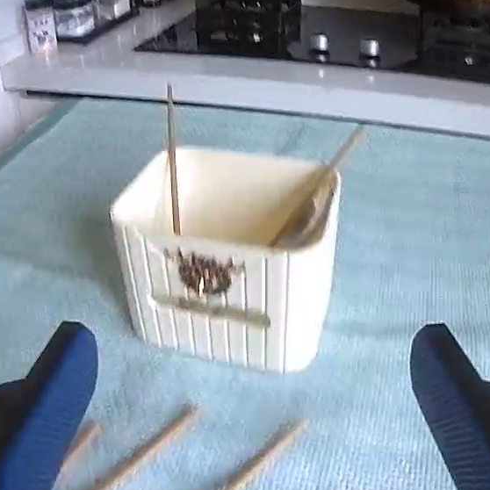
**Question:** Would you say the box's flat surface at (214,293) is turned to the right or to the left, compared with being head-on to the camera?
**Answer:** left

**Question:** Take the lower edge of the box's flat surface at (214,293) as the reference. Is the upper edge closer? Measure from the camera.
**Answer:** yes

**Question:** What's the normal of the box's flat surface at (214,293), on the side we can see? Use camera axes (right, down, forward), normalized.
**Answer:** x=-0.27, y=0.60, z=-0.76

